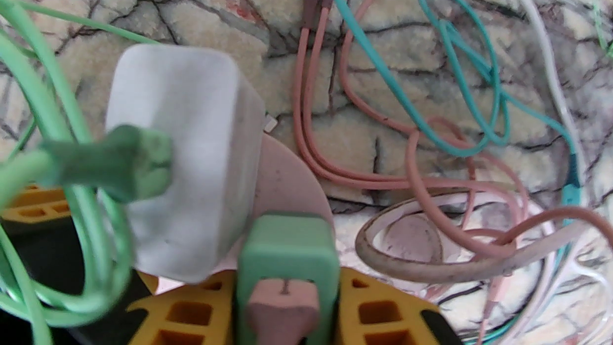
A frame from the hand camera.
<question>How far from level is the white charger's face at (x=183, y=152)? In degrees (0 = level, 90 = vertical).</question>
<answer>1°</answer>
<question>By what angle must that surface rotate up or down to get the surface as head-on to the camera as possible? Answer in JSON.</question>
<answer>{"turn": "up", "degrees": 1}</answer>
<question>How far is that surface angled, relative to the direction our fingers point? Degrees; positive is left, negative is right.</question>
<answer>1</answer>
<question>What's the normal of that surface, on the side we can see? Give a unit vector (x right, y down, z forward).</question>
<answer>(0.05, 0.08, -1.00)</answer>
